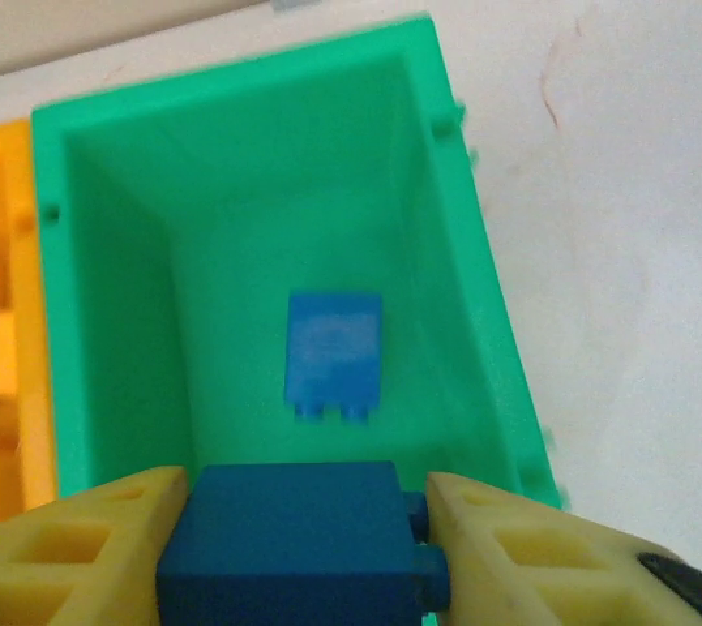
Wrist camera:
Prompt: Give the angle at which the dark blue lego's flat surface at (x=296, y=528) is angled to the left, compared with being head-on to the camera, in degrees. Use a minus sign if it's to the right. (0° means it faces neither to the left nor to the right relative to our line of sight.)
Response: 5

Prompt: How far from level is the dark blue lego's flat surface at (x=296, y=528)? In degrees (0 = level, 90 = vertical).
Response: 69°.

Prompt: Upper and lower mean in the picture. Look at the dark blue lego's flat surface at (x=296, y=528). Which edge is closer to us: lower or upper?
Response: Lower.

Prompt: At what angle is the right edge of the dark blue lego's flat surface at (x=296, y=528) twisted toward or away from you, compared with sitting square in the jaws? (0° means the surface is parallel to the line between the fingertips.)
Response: 3° toward.

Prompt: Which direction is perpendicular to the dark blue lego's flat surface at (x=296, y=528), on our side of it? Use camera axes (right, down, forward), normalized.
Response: [-0.03, -0.98, -0.19]

